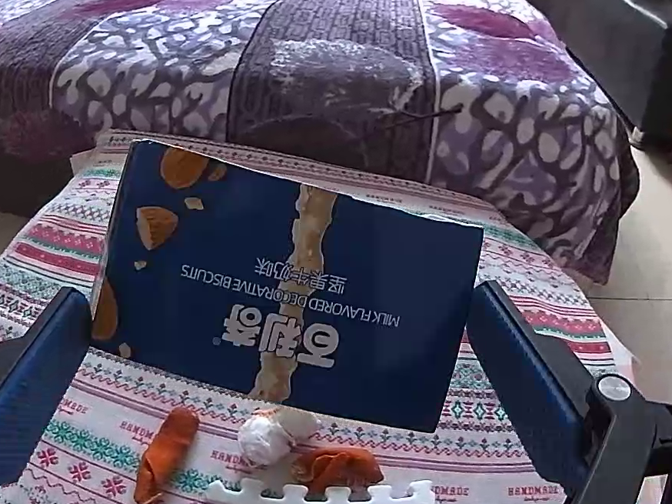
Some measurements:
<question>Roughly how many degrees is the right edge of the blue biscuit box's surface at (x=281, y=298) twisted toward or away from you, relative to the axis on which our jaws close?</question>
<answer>Away from me by 2 degrees</answer>
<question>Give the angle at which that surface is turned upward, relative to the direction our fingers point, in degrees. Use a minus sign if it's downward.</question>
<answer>28</answer>
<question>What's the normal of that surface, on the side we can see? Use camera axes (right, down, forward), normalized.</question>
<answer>x=0.17, y=-0.03, z=-0.98</answer>
